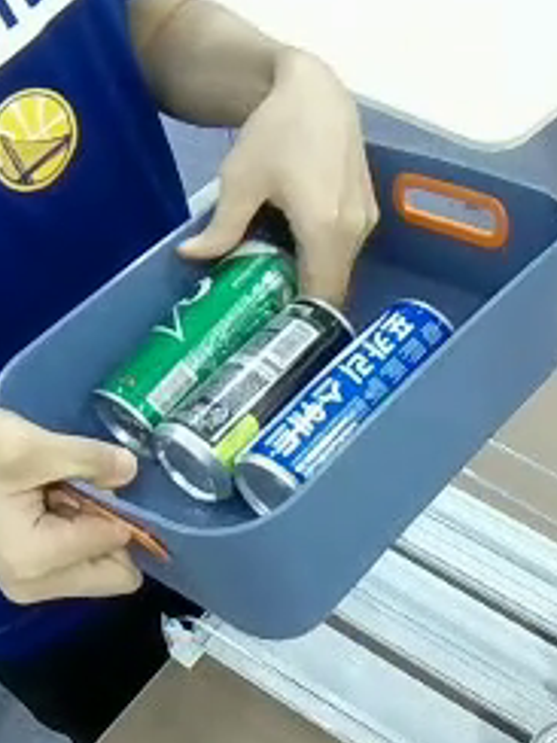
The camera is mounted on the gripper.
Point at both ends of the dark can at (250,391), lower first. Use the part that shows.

(168,476) and (334,307)

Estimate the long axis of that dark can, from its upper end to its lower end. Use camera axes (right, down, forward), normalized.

x=-0.63, y=0.64, z=-0.44

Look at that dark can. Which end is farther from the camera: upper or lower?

The upper end.

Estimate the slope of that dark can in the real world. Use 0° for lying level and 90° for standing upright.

0°.

